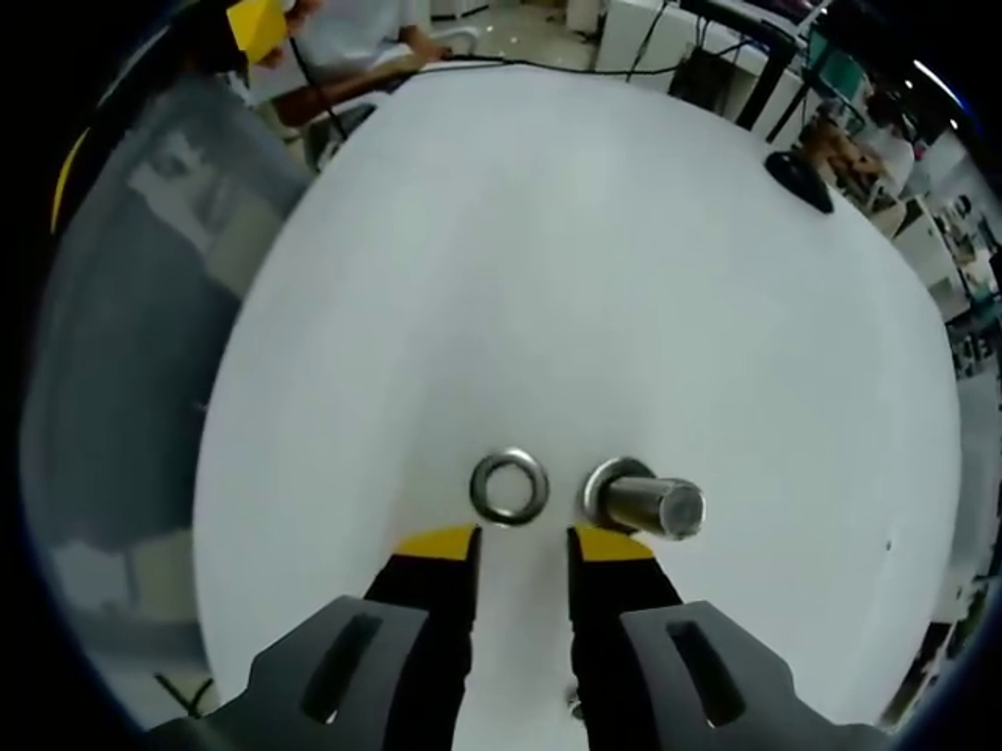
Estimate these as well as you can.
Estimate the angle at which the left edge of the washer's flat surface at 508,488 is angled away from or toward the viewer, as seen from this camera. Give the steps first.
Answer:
Normal (right, down, forward): (-0.01, -0.27, -0.96)
Result: 1 degree toward the viewer
